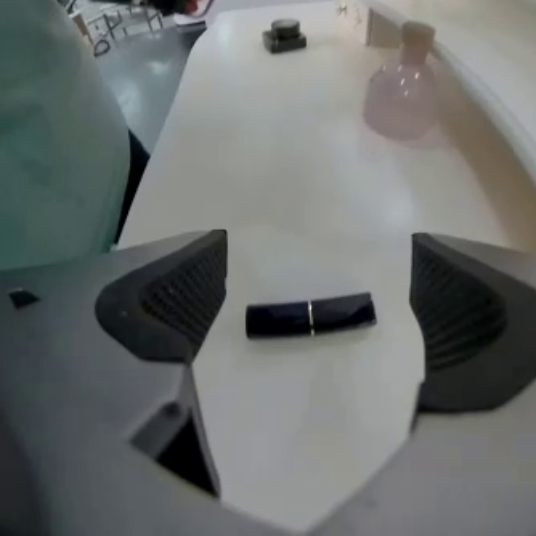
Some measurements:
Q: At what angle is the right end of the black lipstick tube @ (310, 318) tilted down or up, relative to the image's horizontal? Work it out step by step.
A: Ends: right (374, 308); left (246, 322)
Result: Up by 6 degrees
